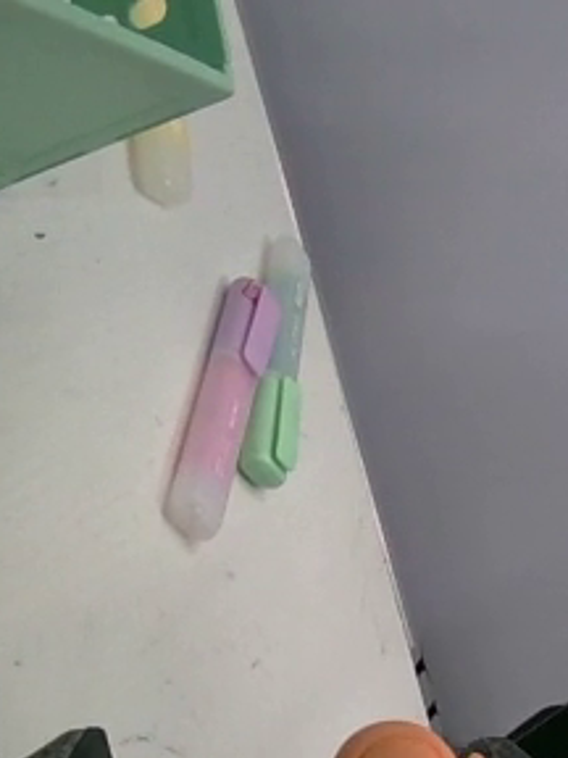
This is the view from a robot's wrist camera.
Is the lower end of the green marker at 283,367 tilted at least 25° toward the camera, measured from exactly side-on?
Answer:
yes
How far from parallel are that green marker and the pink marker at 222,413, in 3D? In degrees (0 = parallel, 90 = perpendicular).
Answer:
7°
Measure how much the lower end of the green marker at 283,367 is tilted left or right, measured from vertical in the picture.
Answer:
7° left
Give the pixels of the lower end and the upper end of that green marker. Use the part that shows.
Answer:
268,488 and 299,239
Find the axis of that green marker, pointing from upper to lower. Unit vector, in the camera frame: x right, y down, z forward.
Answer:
(-0.10, 0.77, -0.63)
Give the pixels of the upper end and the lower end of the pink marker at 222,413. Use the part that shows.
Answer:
262,283 and 184,538
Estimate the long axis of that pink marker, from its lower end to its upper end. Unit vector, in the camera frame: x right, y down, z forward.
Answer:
(0.21, -0.73, 0.65)
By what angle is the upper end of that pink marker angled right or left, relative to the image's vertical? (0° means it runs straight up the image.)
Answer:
17° right
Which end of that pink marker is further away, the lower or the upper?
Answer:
upper
